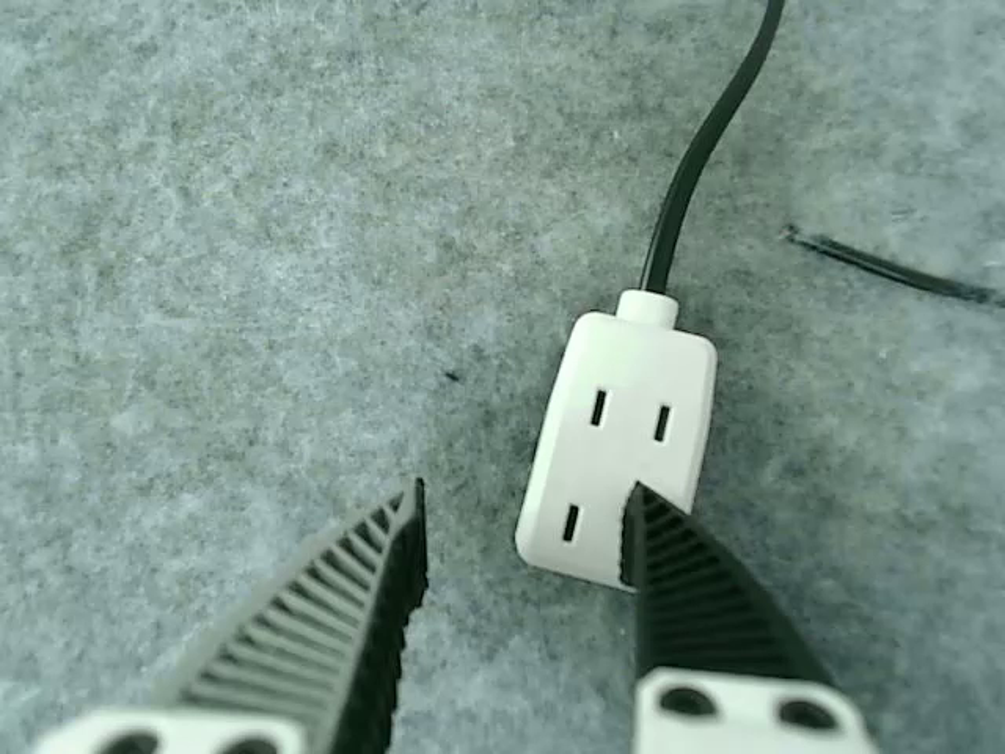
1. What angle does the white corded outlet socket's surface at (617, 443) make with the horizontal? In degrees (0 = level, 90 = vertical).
5 deg
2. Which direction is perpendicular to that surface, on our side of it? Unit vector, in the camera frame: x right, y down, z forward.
x=-0.14, y=-0.06, z=-0.99
